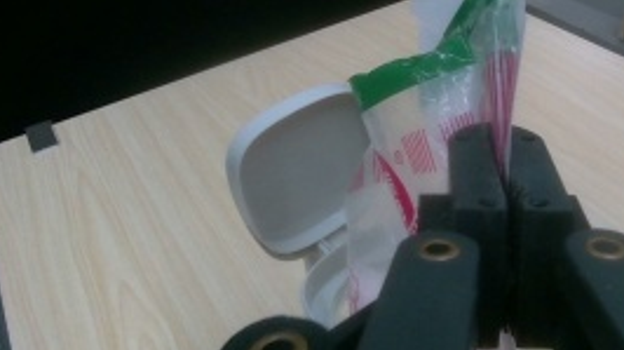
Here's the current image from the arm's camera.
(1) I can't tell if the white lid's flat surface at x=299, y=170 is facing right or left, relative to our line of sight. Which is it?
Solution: right
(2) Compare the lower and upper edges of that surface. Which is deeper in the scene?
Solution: lower
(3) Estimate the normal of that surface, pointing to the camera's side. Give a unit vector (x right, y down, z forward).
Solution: [0.57, 0.50, -0.65]
